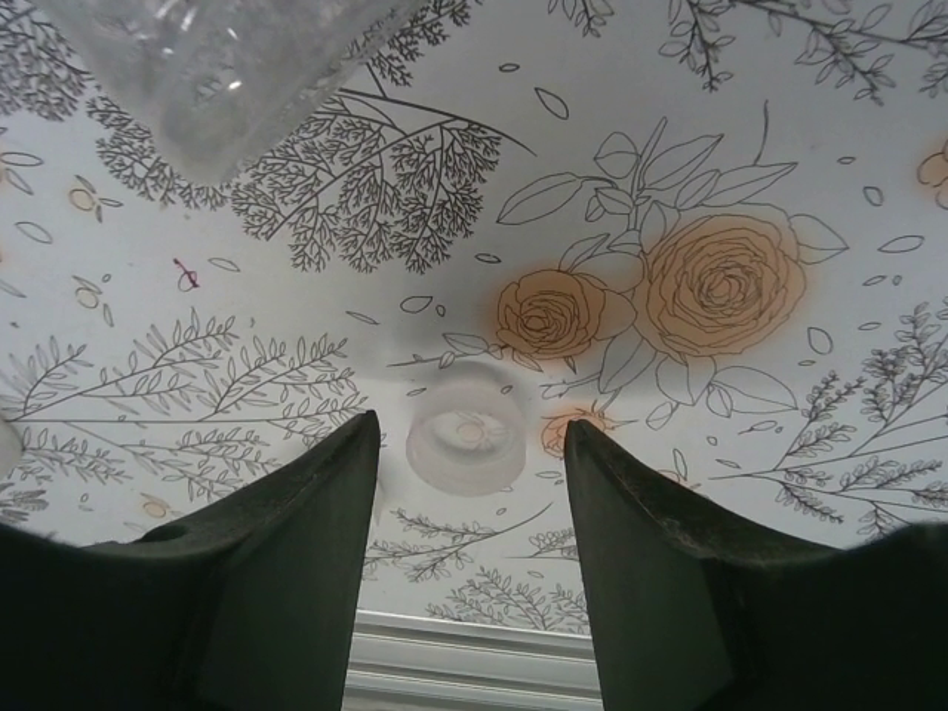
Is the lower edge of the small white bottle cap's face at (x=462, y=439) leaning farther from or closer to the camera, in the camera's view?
Farther.
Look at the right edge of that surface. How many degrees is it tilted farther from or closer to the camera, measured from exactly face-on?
7 degrees closer.
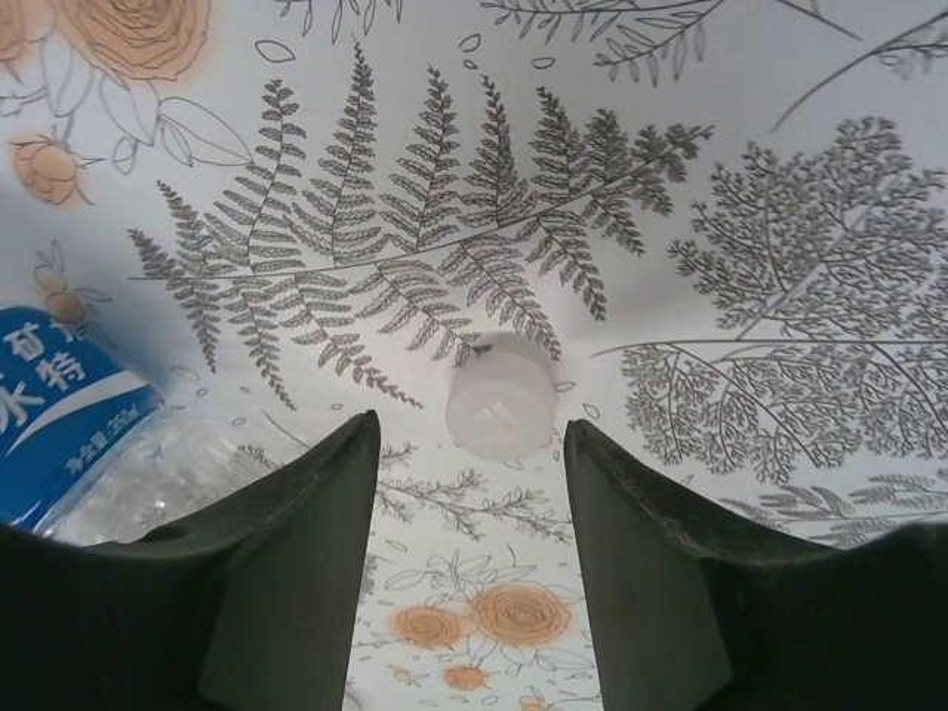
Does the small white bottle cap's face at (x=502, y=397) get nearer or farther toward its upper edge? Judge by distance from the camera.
Nearer.
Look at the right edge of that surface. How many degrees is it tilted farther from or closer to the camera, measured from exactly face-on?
2 degrees closer.
